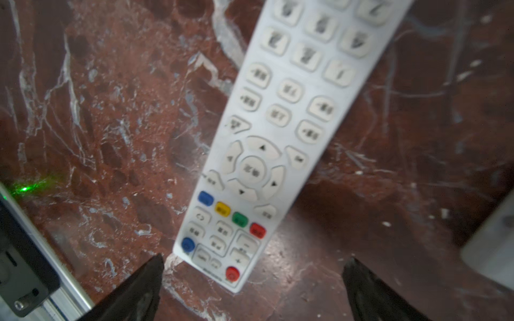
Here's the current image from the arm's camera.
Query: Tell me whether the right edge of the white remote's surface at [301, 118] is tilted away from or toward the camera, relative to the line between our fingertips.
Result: toward
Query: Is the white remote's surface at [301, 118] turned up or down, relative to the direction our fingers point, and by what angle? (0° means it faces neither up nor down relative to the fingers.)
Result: 12 degrees up
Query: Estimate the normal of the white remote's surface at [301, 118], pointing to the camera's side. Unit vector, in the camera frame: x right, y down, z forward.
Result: [-0.18, 0.24, -0.95]
